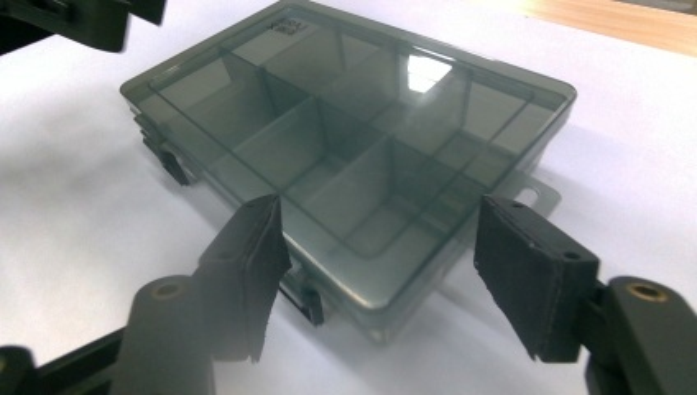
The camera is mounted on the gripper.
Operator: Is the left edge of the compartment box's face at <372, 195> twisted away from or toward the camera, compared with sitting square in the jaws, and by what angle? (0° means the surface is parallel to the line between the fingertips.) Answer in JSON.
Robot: {"direction": "away", "degrees": 7}
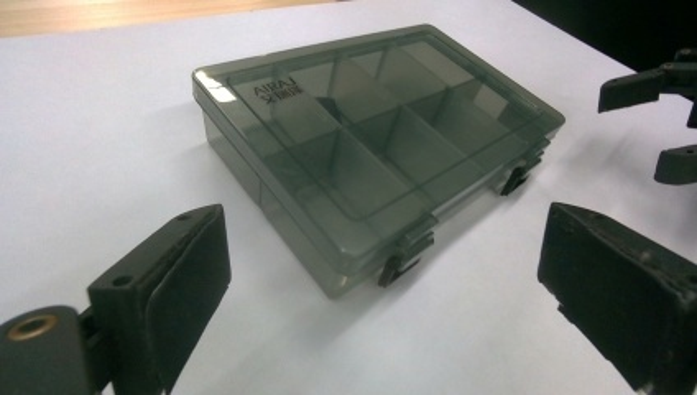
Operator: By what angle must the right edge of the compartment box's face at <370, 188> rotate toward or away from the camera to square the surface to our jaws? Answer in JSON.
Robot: {"turn": "toward", "degrees": 12}
